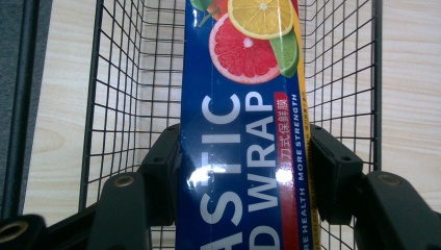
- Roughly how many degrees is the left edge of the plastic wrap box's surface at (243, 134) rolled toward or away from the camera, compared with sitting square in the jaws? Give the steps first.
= Normal (right, down, forward): [0.01, -0.19, -0.98]
Line between the fingertips: [1.00, 0.00, 0.00]
Result: 0 degrees
